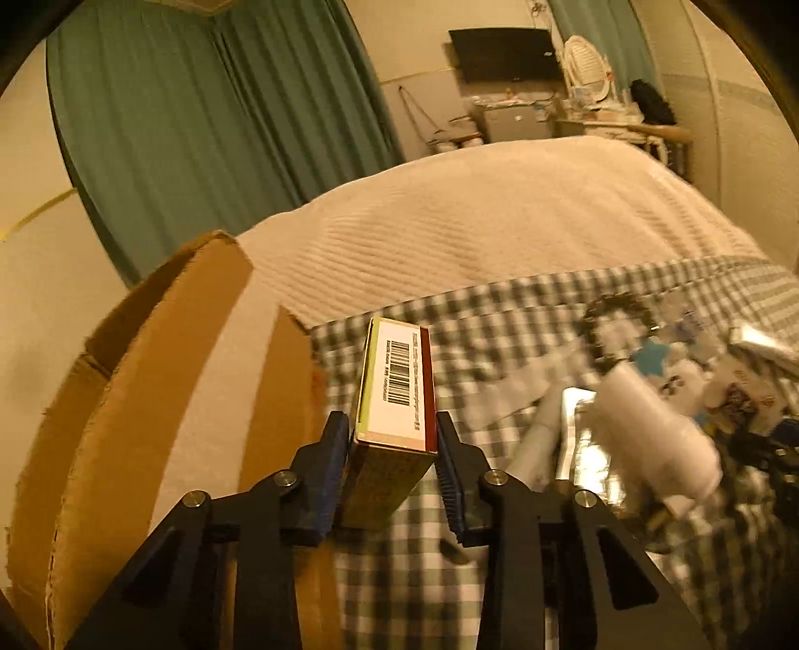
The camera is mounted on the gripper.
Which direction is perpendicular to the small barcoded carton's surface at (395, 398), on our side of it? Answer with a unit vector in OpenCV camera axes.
(0.22, -0.73, -0.65)
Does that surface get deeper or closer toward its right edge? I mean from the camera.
deeper
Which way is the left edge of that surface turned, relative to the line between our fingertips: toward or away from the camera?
toward
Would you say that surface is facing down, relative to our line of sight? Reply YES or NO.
NO
